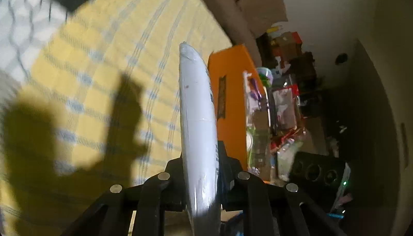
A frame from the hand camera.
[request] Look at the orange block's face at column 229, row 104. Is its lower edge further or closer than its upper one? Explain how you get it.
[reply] Normal (right, down, forward): [-0.58, -0.39, -0.72]
Result: closer
